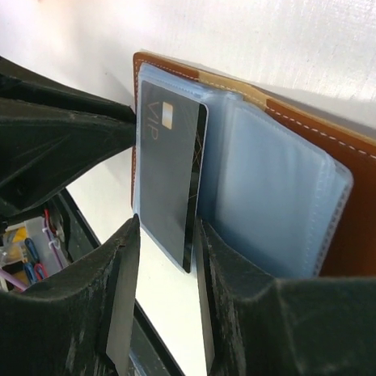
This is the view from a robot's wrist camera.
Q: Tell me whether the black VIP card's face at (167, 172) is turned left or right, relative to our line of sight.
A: left
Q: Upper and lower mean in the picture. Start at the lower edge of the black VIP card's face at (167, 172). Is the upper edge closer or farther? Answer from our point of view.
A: closer
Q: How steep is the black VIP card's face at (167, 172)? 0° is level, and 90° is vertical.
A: 2°
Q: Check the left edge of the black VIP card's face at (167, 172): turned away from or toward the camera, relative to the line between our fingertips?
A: away from the camera
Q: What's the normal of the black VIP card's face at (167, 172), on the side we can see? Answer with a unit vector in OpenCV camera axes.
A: x=-0.81, y=0.23, z=-0.54
